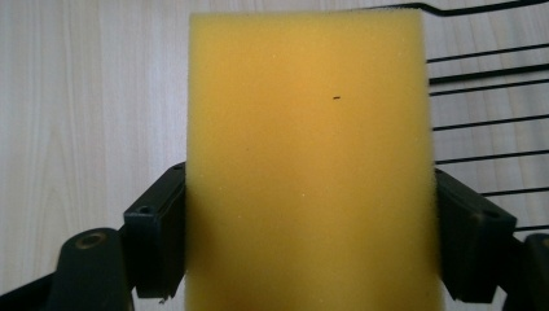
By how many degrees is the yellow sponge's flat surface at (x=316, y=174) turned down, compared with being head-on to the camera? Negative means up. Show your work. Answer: Normal (right, down, forward): [-0.01, -0.07, -1.00]
Result: 0
